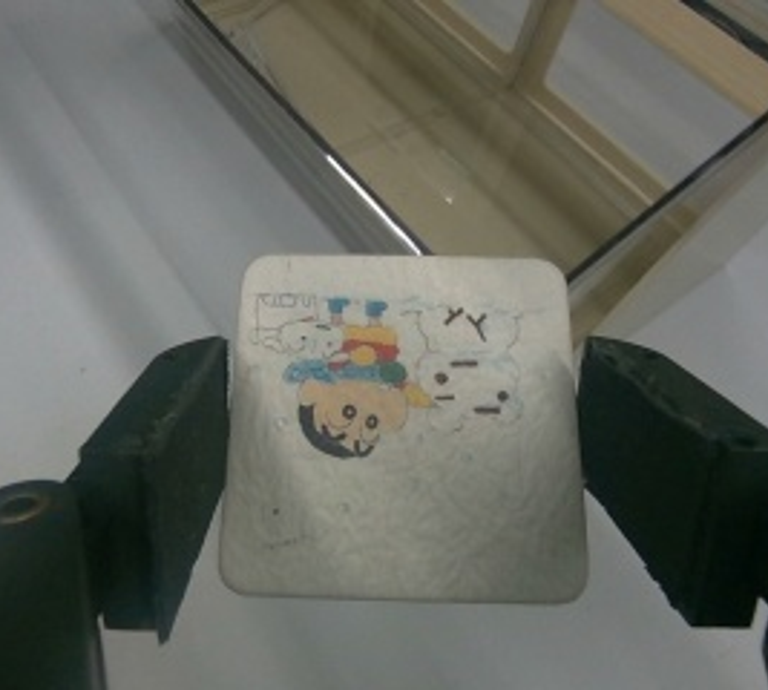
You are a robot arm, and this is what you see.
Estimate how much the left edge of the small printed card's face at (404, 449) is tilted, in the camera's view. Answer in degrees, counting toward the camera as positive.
4
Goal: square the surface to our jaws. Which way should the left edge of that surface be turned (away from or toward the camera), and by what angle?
turn it 2° toward the camera
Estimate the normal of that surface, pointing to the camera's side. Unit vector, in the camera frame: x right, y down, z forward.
x=0.03, y=-0.30, z=-0.95
